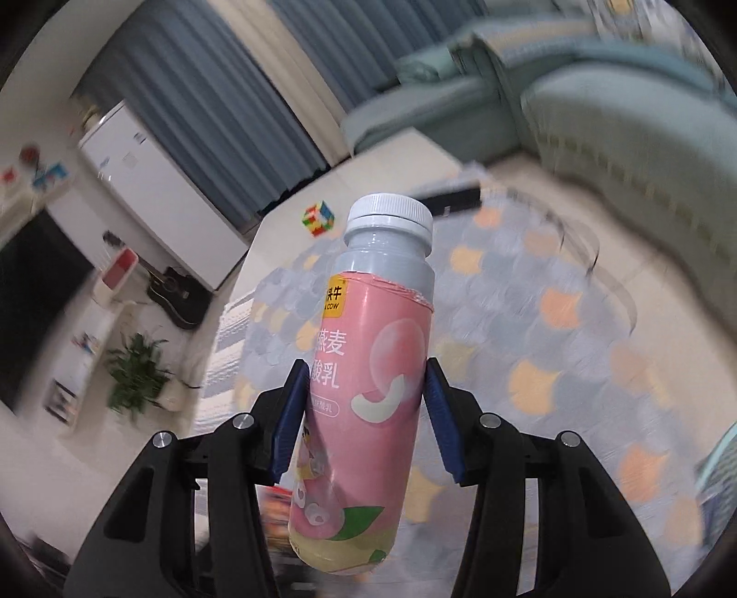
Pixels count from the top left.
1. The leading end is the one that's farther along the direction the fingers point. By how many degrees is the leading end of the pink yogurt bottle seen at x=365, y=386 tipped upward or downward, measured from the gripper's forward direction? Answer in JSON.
{"direction": "up", "degrees": 58}
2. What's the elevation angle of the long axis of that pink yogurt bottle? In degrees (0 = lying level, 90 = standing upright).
18 degrees
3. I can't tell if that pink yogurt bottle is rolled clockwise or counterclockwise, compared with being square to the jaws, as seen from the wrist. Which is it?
CW
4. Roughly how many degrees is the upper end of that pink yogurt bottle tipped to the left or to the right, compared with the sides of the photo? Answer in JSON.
{"direction": "right", "degrees": 10}
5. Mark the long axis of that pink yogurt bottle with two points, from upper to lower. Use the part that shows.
x=396, y=194 and x=330, y=572
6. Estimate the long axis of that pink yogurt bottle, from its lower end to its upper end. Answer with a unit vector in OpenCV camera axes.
x=0.17, y=-0.94, z=0.29
